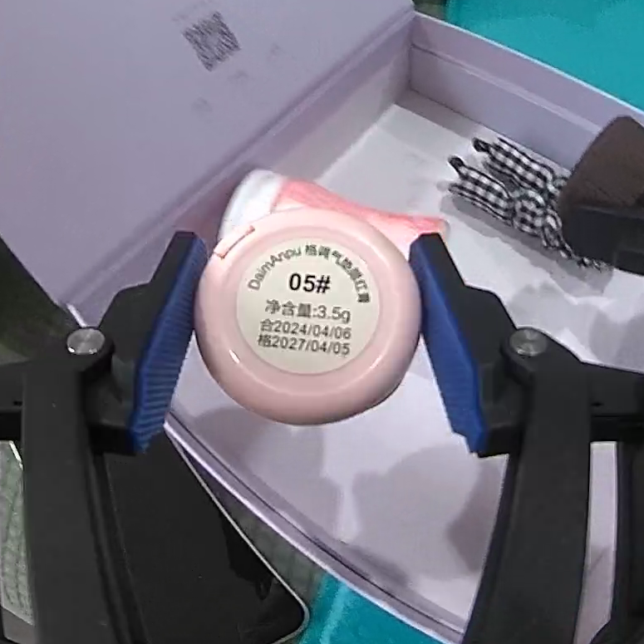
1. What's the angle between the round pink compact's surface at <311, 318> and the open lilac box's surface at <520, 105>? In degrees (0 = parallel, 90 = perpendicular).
79°
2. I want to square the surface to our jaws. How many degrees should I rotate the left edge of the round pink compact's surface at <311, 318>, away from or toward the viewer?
Turn it 1° away from the viewer
